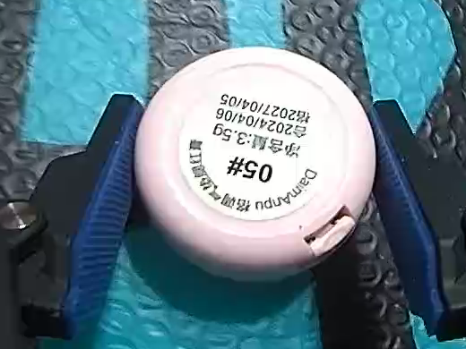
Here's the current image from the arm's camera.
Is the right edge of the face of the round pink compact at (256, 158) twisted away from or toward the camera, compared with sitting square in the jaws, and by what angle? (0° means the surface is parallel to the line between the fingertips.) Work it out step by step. Normal (right, down, forward): x=0.05, y=-0.22, z=-0.97
Line between the fingertips: x=1.00, y=0.01, z=-0.01
Result: away by 3 degrees
